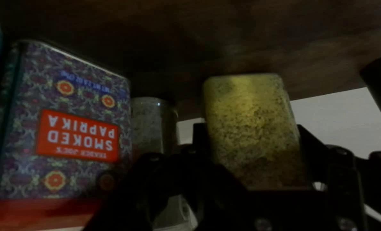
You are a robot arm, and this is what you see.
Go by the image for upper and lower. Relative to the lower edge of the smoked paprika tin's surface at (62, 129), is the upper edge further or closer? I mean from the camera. further
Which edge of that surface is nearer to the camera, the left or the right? left
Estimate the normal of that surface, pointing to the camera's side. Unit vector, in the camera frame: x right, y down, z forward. (0.75, -0.34, -0.57)
